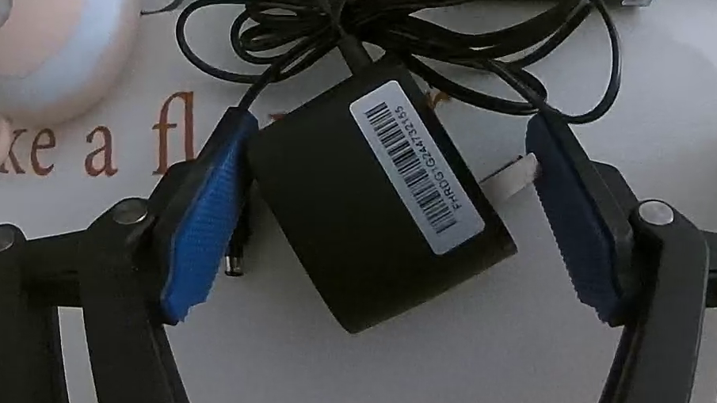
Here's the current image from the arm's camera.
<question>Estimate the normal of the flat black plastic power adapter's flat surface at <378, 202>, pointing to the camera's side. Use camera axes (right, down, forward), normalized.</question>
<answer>x=-0.14, y=0.06, z=-0.99</answer>
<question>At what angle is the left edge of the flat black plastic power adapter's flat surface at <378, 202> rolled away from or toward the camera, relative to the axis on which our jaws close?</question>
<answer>Away from the camera by 5 degrees</answer>
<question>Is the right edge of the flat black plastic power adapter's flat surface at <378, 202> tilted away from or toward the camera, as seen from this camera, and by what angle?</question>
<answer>Toward the camera by 6 degrees</answer>
